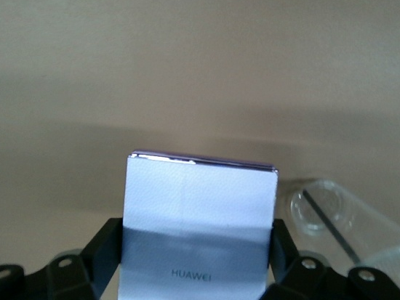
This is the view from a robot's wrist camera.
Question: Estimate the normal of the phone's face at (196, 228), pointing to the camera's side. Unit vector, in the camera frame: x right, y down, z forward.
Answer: x=-0.12, y=0.08, z=-0.99

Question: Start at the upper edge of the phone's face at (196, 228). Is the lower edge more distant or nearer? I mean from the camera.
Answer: more distant

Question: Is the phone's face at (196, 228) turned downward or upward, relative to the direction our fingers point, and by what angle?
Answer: 7° up

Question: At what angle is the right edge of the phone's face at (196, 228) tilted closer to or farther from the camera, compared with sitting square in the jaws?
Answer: 4° closer

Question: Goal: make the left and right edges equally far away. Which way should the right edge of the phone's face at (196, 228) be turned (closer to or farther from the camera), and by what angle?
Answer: turn it 8° farther from the camera

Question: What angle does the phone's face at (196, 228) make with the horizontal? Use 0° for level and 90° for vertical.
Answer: 13°

